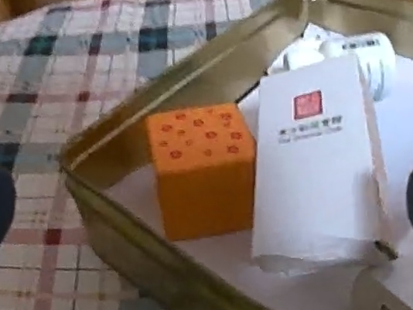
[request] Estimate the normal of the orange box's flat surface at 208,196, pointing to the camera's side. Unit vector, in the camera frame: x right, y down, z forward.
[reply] x=0.16, y=0.63, z=-0.76
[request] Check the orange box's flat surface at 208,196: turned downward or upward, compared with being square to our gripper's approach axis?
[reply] Downward
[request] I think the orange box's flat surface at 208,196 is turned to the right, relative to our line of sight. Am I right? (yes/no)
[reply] Yes
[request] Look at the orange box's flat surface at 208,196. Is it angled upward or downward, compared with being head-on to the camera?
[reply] Downward
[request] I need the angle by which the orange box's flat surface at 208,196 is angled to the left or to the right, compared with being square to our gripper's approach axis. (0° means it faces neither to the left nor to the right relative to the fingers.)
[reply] To the right by 9 degrees
